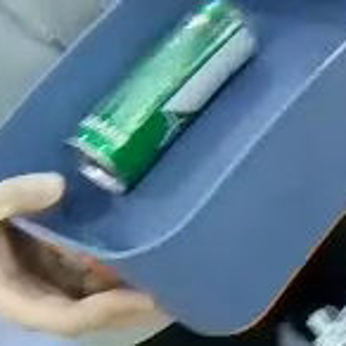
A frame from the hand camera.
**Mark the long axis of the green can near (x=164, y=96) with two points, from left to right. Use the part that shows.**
(x=84, y=175) and (x=248, y=20)

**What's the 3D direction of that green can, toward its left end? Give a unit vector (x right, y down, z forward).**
(-0.67, 0.70, -0.25)

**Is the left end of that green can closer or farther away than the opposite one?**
Closer.

